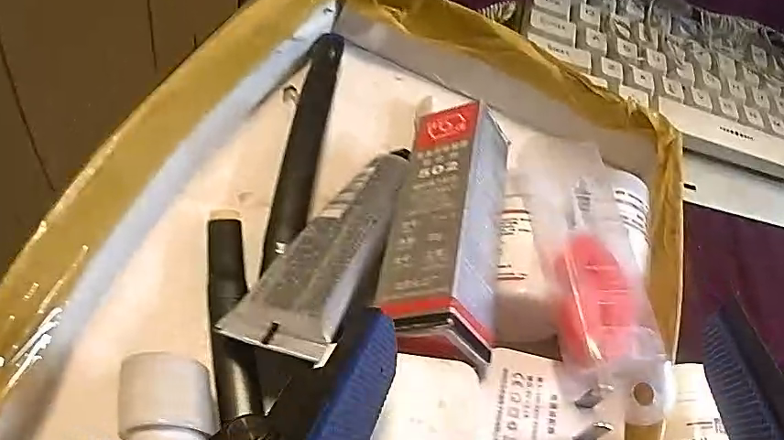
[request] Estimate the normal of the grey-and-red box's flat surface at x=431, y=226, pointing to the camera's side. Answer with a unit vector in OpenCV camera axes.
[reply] [-0.52, -0.59, -0.61]
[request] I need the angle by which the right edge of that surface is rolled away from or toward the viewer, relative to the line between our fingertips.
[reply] 21° toward the viewer.
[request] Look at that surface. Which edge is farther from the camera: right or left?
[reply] The left edge.
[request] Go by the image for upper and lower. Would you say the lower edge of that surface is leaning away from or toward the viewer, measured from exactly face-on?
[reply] Toward the viewer.
